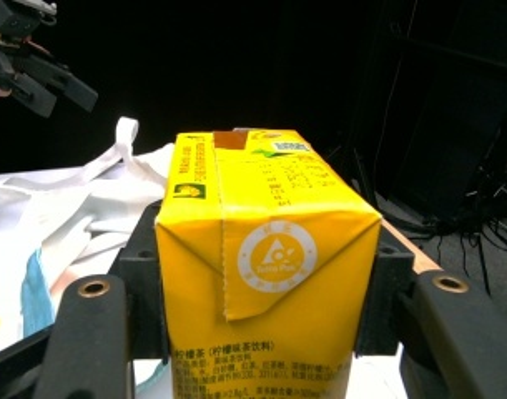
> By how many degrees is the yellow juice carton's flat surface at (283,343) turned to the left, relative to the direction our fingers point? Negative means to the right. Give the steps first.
Normal (right, down, forward): x=0.16, y=0.41, z=-0.90
Fingers: x=-0.09, y=-0.31, z=0.95
Result: -4
